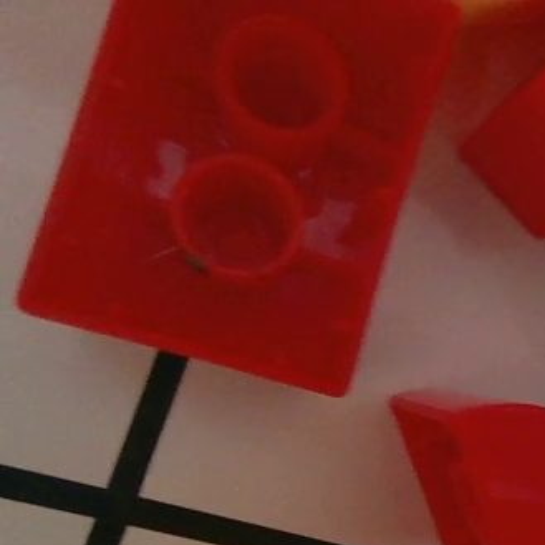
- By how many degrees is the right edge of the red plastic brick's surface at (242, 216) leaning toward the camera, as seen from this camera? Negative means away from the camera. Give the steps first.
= Normal (right, down, forward): [0.03, -0.11, -0.99]
Result: 0
